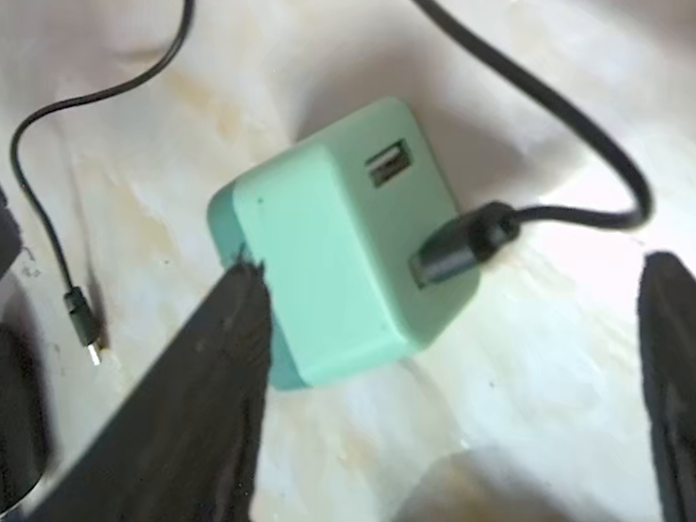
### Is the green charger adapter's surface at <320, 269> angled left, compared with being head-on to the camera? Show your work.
Normal (right, down, forward): x=-0.63, y=0.41, z=-0.66
Result: Yes

